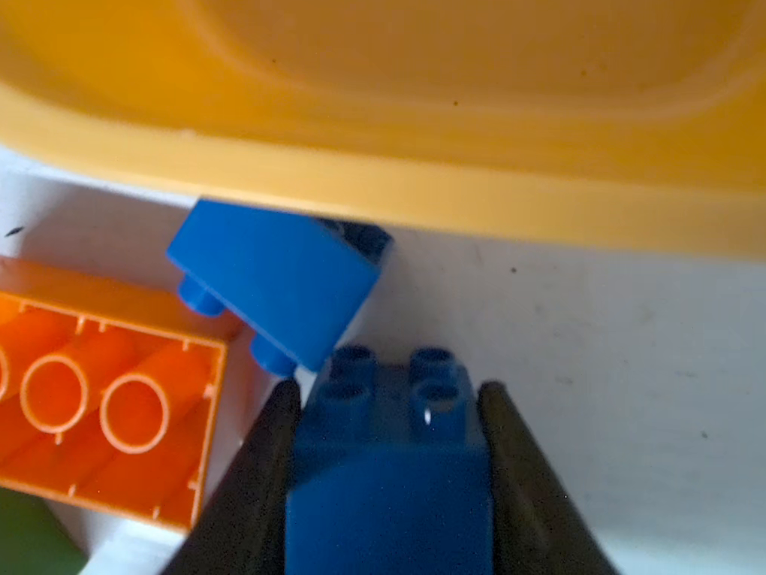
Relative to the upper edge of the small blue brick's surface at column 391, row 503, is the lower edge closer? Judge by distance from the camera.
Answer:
no
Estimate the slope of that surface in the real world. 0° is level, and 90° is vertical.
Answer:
9 degrees
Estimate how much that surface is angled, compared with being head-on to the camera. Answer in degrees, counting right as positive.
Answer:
-1
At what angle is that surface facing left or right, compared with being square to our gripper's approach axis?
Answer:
left by 2 degrees
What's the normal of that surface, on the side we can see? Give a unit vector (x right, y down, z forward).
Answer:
(-0.03, 0.11, -0.99)
